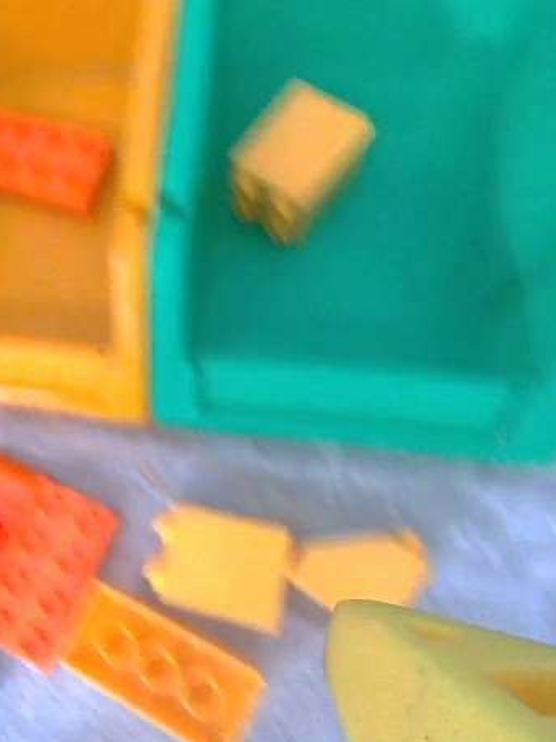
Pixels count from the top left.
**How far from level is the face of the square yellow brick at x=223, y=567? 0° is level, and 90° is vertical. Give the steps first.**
Normal (right, down, forward): (0.03, -0.24, -0.97)
Up: (0.03, -0.24, -0.97)
Result: 0°

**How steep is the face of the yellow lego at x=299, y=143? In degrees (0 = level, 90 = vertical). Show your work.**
Normal (right, down, forward): (0.08, -0.24, -0.97)
Up: (0.03, -0.24, -0.97)
Result: 3°

